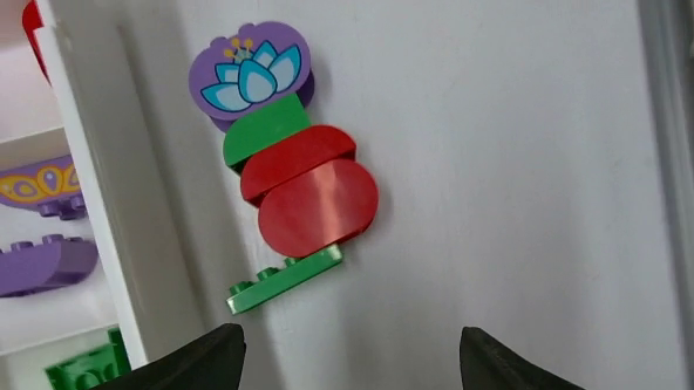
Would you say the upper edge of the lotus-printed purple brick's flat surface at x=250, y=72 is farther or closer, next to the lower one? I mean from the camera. farther
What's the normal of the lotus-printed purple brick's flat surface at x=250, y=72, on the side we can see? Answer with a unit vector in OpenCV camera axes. x=0.00, y=-0.17, z=-0.99
